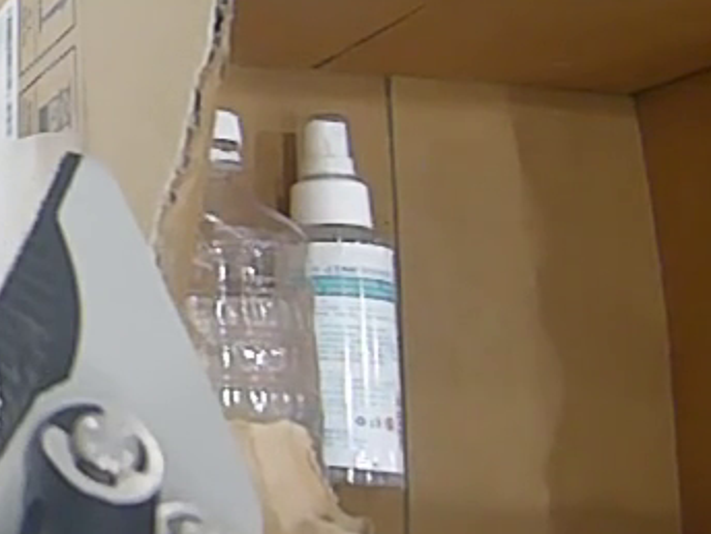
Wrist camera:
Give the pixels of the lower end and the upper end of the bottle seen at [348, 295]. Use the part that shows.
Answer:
[373, 484] and [319, 116]
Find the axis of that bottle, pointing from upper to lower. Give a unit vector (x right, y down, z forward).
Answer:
x=0.10, y=0.95, z=-0.29
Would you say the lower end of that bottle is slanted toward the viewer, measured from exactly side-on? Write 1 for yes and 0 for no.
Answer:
1
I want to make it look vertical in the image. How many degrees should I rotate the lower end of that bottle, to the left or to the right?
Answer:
Turn it 8° left
